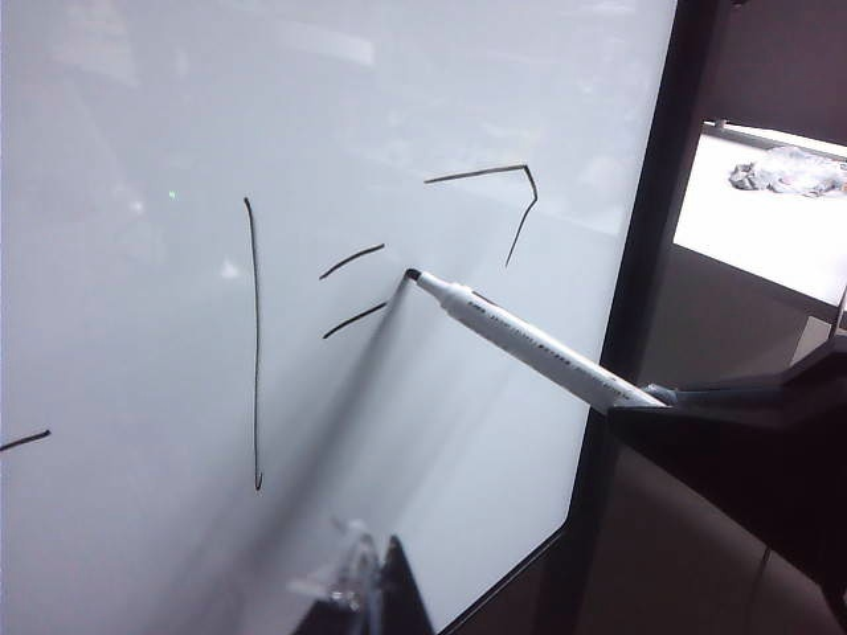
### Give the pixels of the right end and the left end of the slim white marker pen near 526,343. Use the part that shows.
655,421 and 407,271

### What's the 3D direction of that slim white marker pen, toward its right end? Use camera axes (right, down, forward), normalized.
(0.81, 0.51, -0.28)

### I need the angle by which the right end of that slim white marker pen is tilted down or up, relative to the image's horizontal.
31° down.

